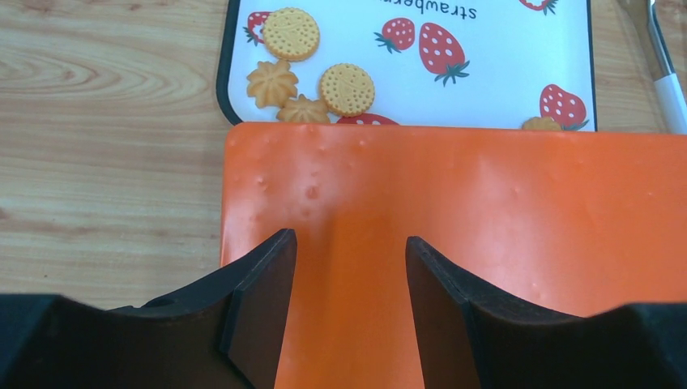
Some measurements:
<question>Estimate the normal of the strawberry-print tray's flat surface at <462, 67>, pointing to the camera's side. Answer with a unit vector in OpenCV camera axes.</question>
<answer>x=0.16, y=-0.17, z=-0.97</answer>
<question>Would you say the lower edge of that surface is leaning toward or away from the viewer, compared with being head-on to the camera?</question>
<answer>toward</answer>
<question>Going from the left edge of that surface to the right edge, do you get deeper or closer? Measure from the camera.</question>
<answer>deeper</answer>
